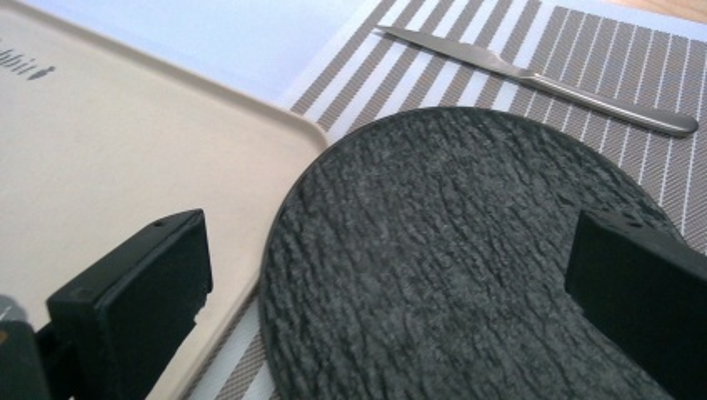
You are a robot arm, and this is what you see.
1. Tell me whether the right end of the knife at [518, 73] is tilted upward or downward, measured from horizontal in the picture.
down
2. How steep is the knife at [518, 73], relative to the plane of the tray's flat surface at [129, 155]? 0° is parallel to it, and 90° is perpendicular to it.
1 degree
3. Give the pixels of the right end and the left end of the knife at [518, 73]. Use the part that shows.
[691, 135] and [378, 23]
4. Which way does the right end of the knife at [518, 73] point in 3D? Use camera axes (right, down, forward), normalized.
(0.84, 0.45, -0.31)
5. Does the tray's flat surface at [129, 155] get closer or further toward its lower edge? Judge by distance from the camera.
closer
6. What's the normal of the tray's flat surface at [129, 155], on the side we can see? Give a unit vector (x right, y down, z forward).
(-0.03, -0.49, -0.87)
